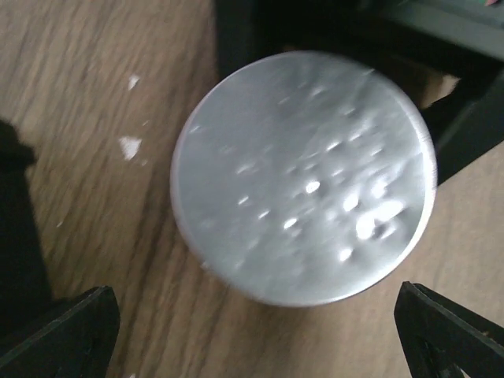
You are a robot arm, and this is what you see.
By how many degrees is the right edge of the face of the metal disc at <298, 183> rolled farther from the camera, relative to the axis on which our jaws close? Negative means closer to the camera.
-5
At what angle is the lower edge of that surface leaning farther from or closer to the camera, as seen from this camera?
13 deg closer to the camera
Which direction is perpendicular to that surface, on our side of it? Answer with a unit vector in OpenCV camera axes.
(-0.11, -0.21, -0.97)
